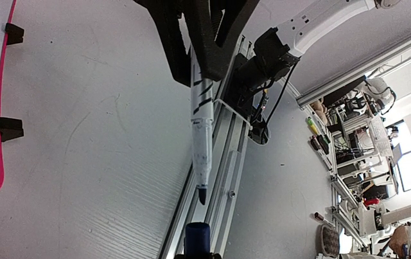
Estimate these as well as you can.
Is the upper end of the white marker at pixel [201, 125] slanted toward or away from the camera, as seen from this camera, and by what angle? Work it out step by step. Ends: upper [197, 46]; lower [204, 204]
Axis, lower to upper (right, down, forward): (-0.04, -0.99, 0.14)
Result: away from the camera by 11 degrees
